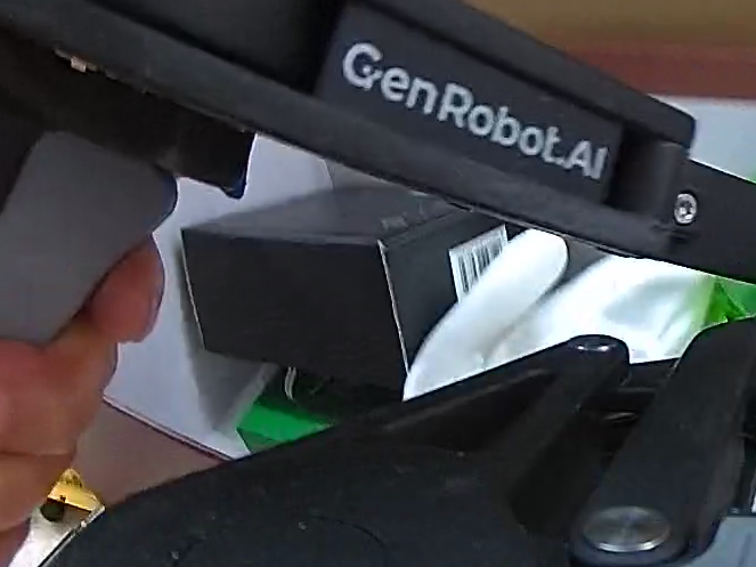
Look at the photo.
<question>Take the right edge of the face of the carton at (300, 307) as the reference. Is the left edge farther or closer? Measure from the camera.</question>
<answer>Farther</answer>
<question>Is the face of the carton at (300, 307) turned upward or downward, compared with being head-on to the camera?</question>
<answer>Down</answer>
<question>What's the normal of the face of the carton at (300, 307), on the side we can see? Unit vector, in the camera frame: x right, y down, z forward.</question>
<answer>(-0.62, 0.23, -0.75)</answer>
